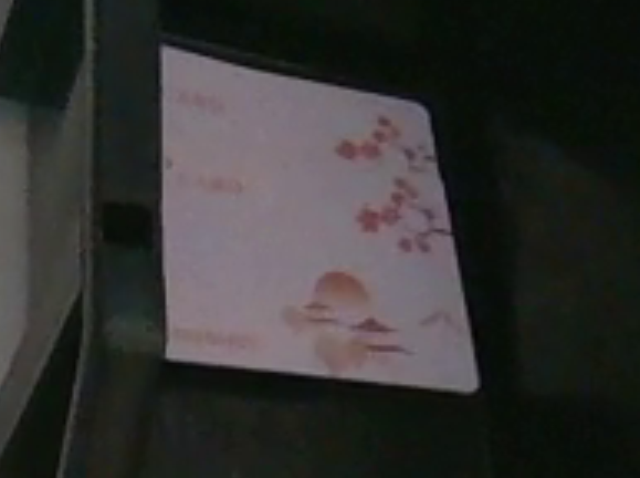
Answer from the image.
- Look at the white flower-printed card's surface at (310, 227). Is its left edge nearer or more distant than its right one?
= Nearer.
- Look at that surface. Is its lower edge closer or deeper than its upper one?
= Closer.
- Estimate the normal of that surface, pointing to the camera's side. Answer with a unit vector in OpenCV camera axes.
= [0.41, -0.56, -0.72]
